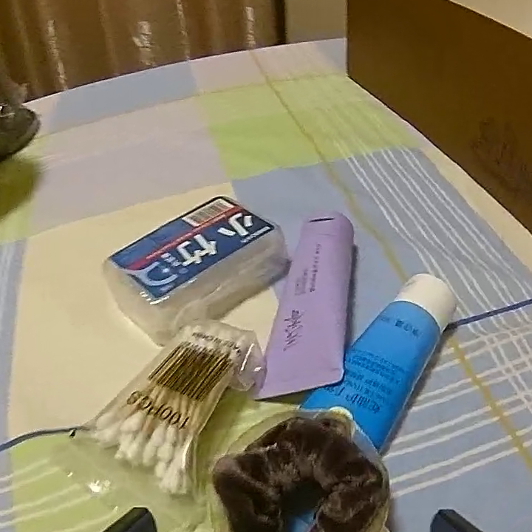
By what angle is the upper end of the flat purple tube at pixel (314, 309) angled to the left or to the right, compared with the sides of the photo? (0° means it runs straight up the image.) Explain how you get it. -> Ends: upper (332, 212); lower (296, 406)
Result: 11 degrees to the right
